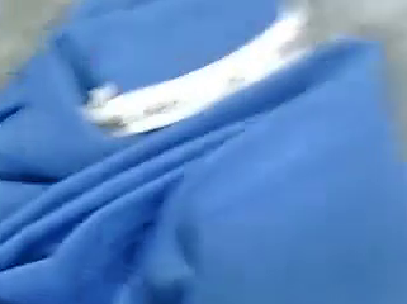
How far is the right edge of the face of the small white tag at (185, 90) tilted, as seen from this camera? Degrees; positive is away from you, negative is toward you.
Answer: 5
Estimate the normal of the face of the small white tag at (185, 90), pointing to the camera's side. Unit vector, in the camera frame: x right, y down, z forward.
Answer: x=0.12, y=-0.06, z=-0.99
